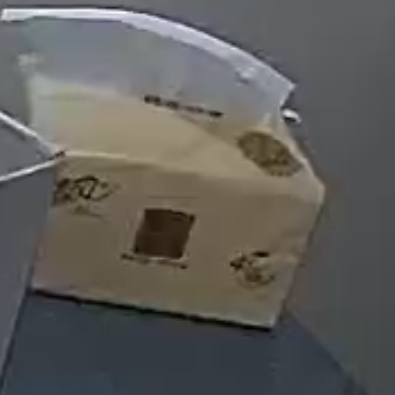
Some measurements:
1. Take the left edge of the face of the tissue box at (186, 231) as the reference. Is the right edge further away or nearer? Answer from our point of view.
further away
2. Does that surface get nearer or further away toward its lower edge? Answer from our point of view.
further away
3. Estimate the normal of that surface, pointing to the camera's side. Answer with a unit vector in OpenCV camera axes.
(0.19, 0.48, -0.86)
